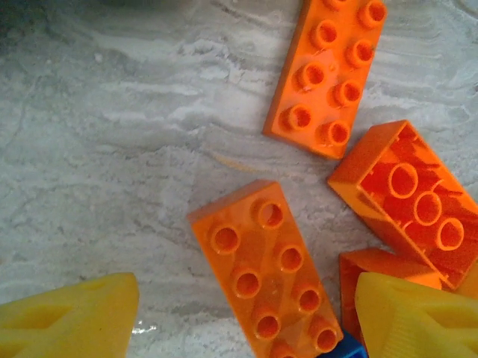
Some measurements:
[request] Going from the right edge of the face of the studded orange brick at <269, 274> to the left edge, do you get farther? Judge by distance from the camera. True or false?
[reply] False
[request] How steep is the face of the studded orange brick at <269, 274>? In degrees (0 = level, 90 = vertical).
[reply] 2 degrees
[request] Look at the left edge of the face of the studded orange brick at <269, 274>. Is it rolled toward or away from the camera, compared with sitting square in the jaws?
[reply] Toward the camera
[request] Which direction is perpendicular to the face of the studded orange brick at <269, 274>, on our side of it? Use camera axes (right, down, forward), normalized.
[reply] (0.22, 0.05, -0.97)
